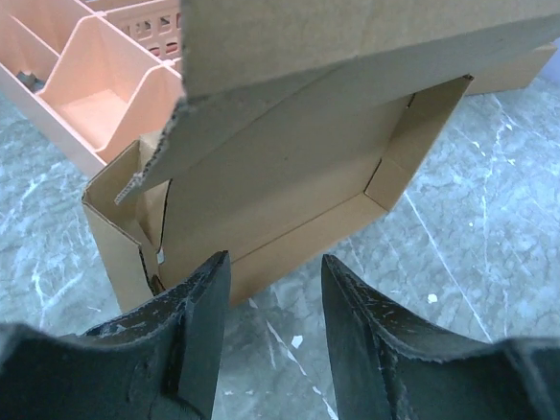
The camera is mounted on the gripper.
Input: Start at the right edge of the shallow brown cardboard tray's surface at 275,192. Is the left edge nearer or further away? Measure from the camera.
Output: Nearer
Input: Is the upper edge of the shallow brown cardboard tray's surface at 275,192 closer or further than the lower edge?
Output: Closer
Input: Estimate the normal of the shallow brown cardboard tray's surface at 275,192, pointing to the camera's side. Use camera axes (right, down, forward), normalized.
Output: (0.62, 0.70, -0.36)
